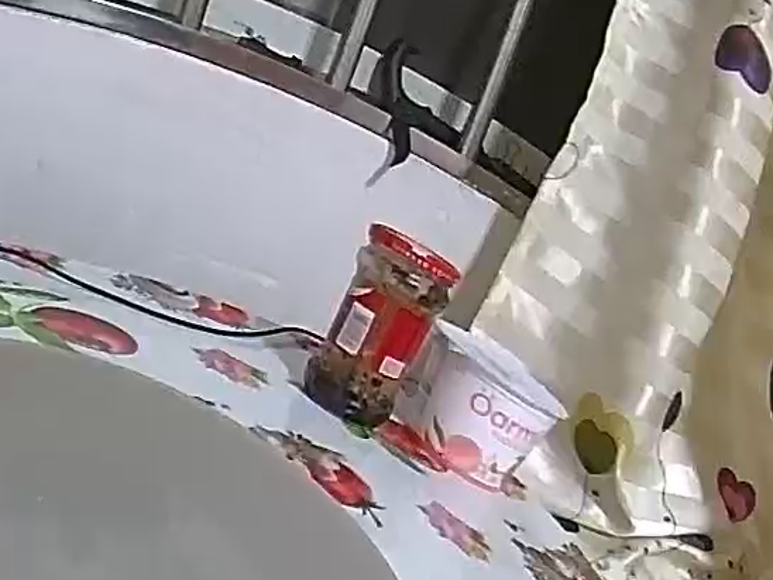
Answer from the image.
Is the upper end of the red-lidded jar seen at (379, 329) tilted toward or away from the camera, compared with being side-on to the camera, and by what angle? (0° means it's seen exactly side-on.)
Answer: 11° toward the camera
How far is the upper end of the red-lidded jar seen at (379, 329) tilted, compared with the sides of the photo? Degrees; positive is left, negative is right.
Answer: -25
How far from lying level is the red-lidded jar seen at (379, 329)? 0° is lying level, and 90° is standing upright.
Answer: 89°
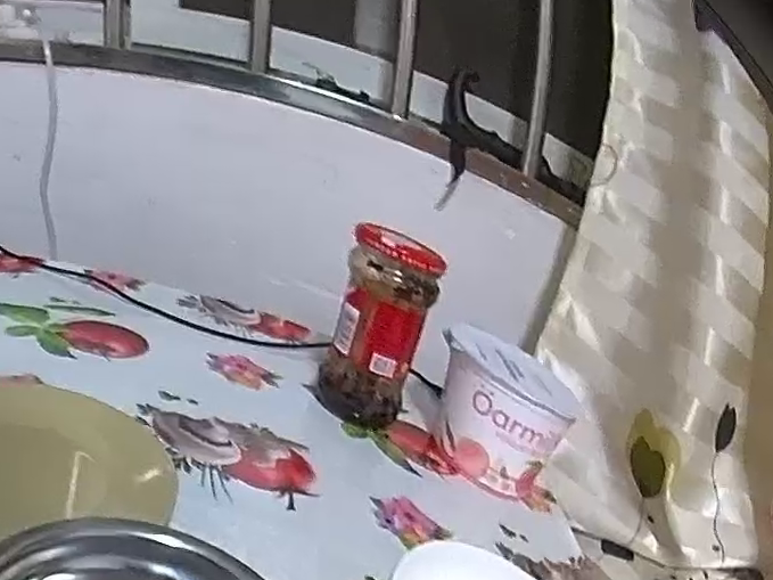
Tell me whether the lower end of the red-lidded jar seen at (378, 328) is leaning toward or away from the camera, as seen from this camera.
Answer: away from the camera
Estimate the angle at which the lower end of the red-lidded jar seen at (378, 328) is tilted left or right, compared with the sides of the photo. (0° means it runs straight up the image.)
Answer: 15° left
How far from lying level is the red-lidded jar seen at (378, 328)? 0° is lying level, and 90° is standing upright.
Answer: 89°
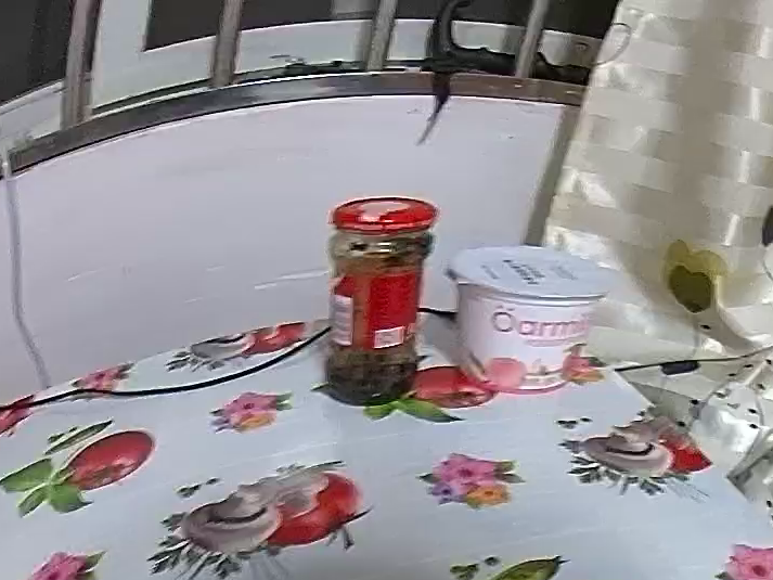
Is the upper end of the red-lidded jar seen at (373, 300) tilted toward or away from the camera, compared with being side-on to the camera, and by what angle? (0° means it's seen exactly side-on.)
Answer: 21° toward the camera
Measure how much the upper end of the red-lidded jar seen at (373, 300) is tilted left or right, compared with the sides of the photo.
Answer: 7° right
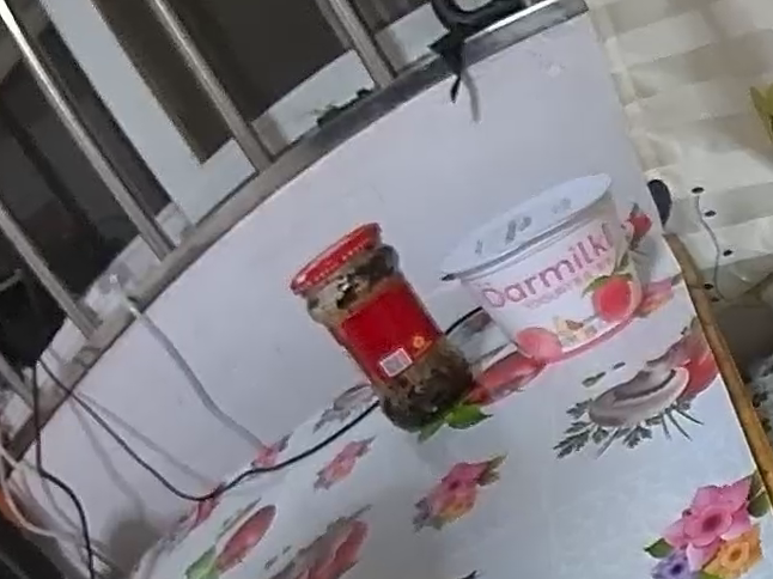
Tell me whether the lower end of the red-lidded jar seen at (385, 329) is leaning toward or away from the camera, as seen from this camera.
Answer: away from the camera
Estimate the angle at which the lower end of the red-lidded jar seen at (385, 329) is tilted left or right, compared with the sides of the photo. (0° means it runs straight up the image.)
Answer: 34° right
